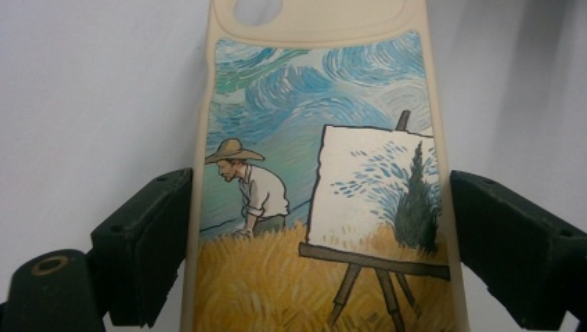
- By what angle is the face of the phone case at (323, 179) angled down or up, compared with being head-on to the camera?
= Up by 13 degrees
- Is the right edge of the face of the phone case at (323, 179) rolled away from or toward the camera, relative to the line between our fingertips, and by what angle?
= Toward the camera by 1 degree
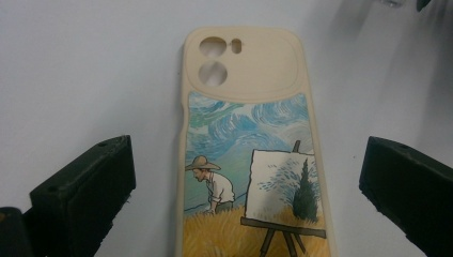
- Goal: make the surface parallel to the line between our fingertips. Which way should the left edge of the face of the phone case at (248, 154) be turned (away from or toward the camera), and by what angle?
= Turn it away from the camera by 3 degrees
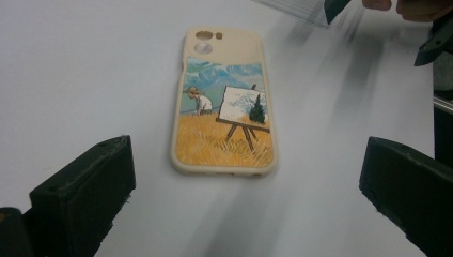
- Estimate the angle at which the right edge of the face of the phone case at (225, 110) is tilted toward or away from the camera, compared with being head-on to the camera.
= Away from the camera by 8 degrees
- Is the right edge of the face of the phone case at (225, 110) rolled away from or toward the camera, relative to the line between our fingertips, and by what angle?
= Away from the camera by 6 degrees
